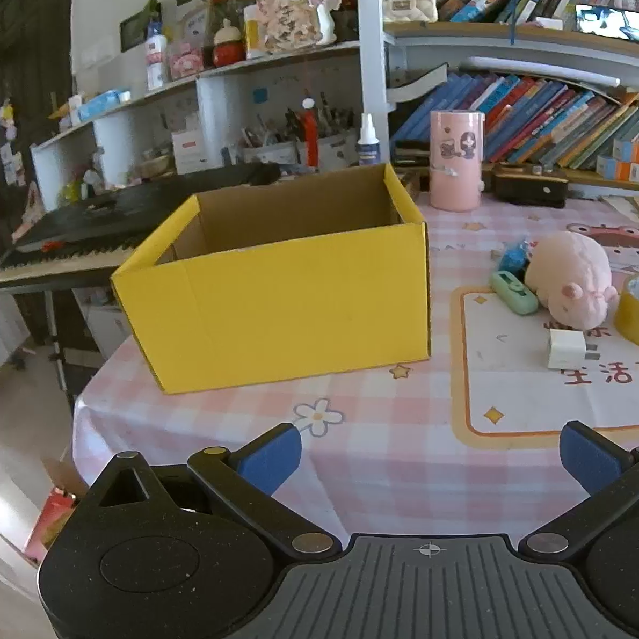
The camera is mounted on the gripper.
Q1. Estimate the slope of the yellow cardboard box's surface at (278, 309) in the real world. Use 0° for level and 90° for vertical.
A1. 90°

